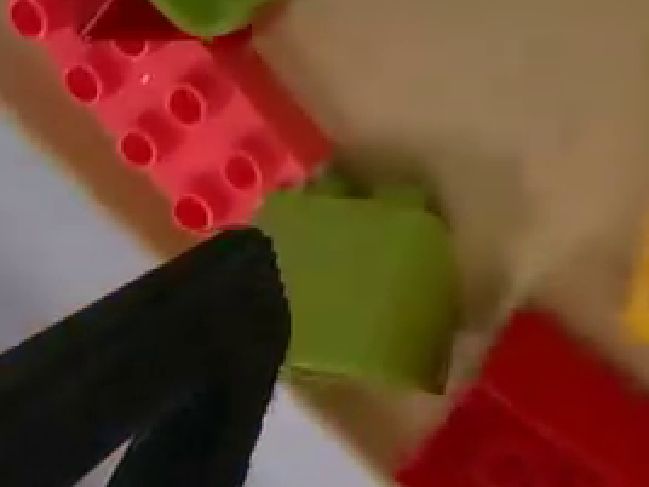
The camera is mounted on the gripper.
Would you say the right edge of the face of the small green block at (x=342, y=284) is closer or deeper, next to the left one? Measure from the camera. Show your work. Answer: Normal (right, down, forward): [-0.27, -0.26, -0.93]
Result: closer
